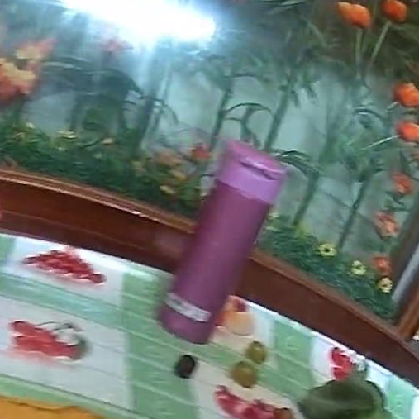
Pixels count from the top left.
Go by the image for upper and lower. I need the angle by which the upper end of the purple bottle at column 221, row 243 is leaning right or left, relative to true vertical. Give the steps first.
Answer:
Ends: upper column 263, row 152; lower column 176, row 335
Axis, lower to upper (right, down, forward): (0.42, -0.90, -0.12)
Up: (0.39, -0.91, -0.10)
Result: right by 2°
